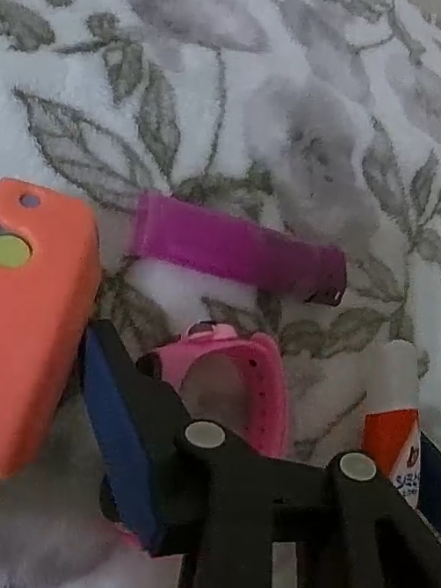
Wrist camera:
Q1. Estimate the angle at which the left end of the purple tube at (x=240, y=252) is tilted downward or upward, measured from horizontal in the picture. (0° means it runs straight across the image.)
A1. 17° up.

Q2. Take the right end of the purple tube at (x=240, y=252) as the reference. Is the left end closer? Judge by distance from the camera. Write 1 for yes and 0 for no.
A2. 1

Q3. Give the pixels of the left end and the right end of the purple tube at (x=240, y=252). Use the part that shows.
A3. (x=133, y=220) and (x=346, y=284)

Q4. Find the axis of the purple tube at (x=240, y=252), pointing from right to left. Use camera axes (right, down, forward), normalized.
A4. x=-0.84, y=-0.23, z=-0.49

